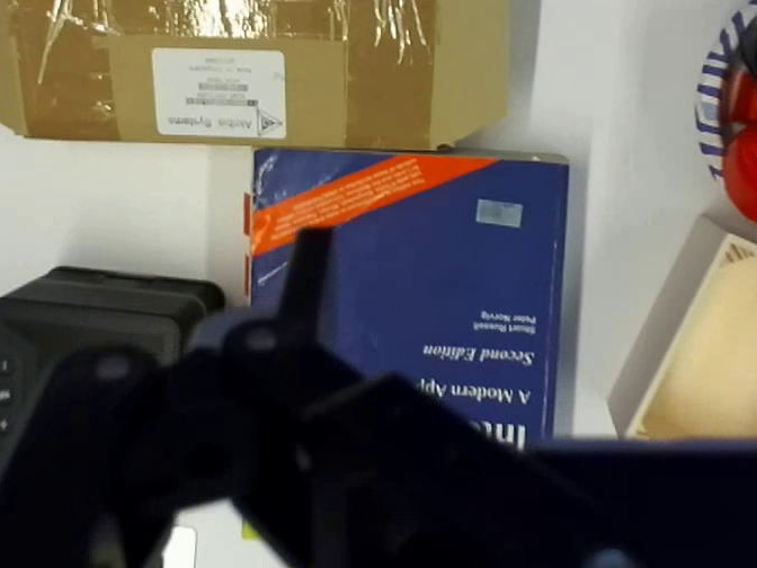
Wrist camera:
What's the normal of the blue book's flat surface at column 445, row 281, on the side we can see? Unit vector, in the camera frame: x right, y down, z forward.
(-0.14, 0.27, -0.95)

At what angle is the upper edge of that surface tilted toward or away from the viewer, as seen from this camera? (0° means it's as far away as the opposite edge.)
toward by 16°

